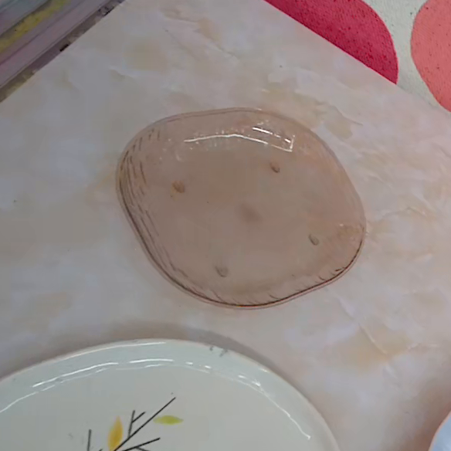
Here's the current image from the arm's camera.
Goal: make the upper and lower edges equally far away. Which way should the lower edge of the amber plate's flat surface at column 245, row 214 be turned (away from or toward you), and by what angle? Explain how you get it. Normal (right, down, forward): [0.15, -0.48, -0.87]
Result: turn it 30 deg away from me
